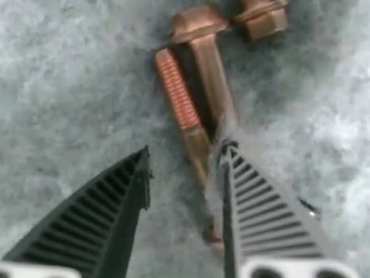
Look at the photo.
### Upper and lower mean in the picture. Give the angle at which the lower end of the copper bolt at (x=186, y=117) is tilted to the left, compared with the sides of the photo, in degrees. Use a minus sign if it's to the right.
-20

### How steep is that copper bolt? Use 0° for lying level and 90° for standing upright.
0°.

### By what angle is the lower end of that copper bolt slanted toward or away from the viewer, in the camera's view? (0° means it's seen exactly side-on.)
Away by 8°.

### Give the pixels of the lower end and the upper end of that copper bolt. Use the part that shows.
(x=211, y=186) and (x=161, y=50)

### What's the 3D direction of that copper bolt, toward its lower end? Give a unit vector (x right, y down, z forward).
x=0.34, y=0.92, z=0.19

